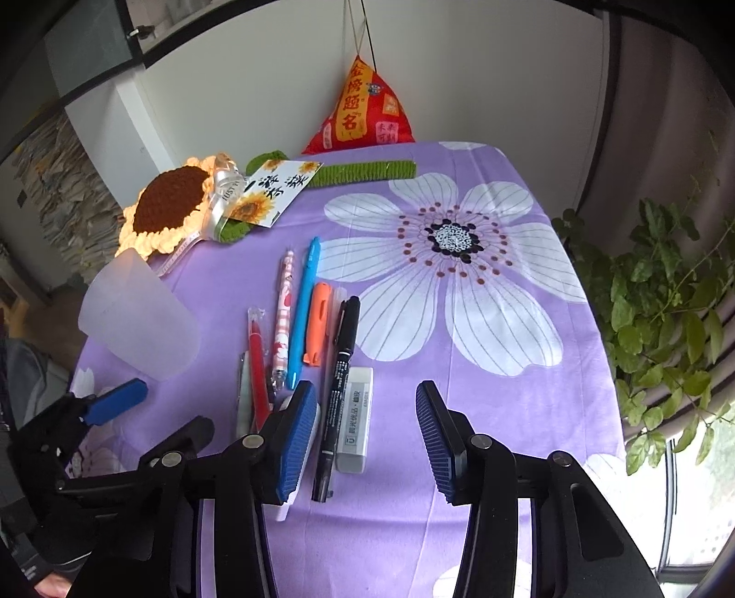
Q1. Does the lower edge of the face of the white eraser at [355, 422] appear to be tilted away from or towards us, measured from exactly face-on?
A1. towards us

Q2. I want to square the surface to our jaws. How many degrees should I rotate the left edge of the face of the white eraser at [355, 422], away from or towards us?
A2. turn it towards us by 5°

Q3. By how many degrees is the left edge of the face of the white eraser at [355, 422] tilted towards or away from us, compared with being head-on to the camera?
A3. away from us by 7°

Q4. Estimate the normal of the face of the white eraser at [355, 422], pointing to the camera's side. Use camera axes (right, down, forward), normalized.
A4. x=-0.08, y=-0.61, z=-0.79

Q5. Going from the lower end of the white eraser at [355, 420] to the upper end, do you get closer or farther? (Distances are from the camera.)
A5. farther

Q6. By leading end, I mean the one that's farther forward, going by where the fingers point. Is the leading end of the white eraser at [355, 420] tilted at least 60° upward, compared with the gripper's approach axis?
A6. nope

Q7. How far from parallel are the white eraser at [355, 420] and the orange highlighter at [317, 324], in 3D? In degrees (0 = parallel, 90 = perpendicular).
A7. 5°

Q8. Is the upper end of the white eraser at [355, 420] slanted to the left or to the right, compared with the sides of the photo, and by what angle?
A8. to the right by 7°

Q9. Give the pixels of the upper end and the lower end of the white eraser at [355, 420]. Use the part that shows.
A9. [361, 366] and [349, 474]

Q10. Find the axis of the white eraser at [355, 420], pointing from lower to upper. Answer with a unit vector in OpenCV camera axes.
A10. x=0.10, y=-0.80, z=0.59

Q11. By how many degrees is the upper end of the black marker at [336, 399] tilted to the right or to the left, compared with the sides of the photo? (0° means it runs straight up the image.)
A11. to the right by 10°

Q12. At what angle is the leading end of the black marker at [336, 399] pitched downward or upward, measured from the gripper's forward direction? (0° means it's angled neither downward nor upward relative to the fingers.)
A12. upward by 39°

